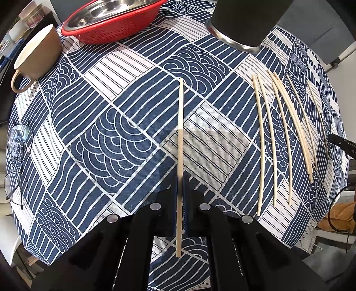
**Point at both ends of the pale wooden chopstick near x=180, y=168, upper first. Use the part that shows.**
x=181, y=78 and x=178, y=257

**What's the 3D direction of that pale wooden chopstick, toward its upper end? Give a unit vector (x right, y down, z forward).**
[0.02, -0.97, 0.24]

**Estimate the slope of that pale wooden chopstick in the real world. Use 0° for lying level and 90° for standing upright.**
4 deg

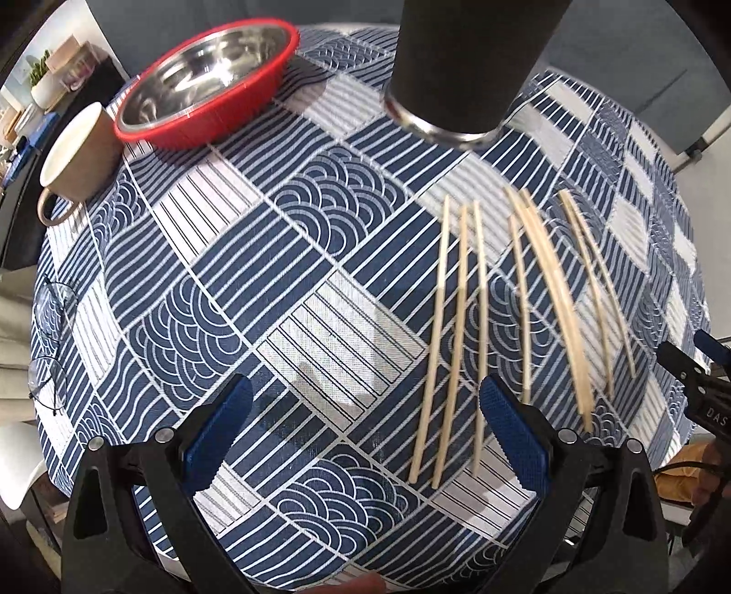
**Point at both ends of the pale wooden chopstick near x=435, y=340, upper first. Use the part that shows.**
x=445, y=195 and x=411, y=483

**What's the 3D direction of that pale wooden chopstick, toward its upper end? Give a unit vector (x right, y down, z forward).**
[0.14, -0.97, 0.21]

